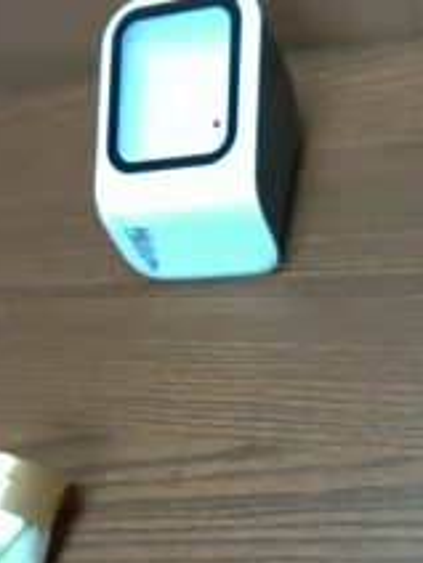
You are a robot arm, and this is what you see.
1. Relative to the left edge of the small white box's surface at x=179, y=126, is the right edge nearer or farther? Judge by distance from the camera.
nearer
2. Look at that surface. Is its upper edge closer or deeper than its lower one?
deeper
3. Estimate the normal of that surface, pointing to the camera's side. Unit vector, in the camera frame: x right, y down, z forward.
[-0.45, -0.26, -0.85]
